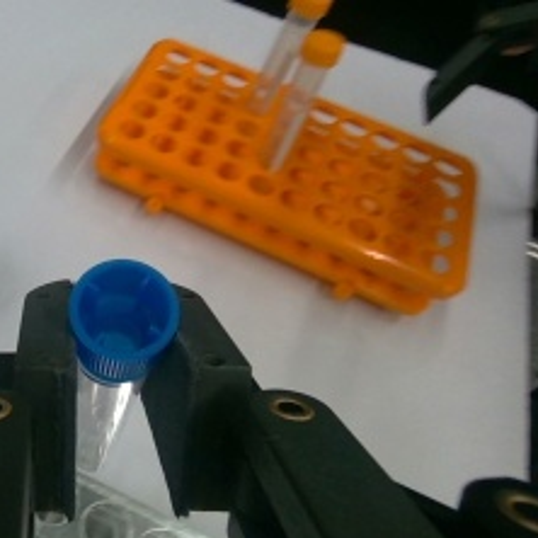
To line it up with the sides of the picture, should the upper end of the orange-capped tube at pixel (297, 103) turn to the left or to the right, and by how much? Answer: Turn it 24 degrees left
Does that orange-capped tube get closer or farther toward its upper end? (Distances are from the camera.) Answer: Closer
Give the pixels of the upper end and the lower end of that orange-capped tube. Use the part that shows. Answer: (329, 30) and (268, 169)
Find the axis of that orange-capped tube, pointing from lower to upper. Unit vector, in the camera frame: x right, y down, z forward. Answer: [0.31, -0.60, -0.74]
